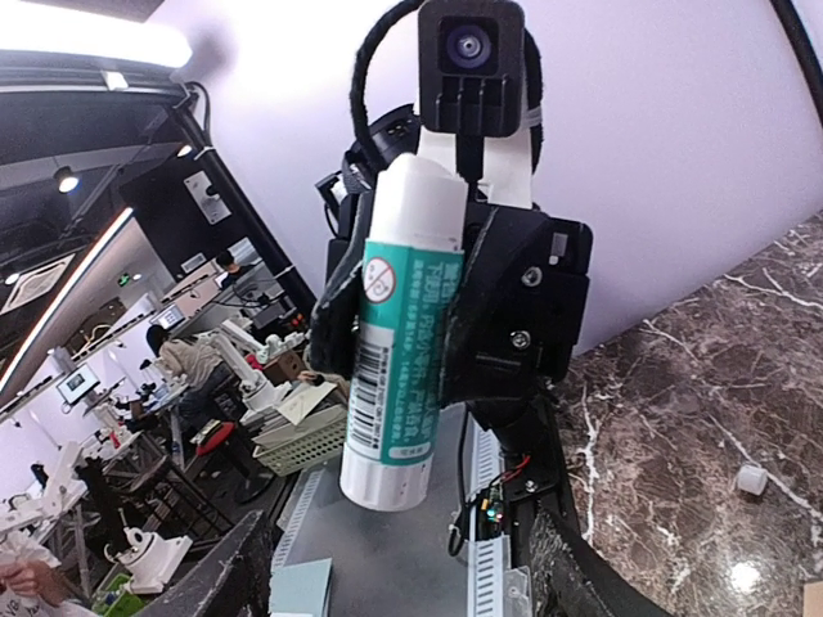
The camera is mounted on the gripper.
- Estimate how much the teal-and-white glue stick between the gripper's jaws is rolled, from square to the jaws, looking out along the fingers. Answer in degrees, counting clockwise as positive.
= 7
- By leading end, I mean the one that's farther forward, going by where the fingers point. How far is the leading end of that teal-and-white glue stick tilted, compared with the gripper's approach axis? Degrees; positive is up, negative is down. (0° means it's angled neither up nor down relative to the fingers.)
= 72
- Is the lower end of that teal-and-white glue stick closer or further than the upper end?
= Further.
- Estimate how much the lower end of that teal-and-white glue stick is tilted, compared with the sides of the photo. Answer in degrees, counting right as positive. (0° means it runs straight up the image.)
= -6
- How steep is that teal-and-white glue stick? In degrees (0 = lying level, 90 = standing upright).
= 51 deg.
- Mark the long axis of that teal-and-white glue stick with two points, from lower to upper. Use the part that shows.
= x=383, y=511 and x=420, y=155
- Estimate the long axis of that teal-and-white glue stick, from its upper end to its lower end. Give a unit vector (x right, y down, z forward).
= [-0.11, 0.99, 0.13]
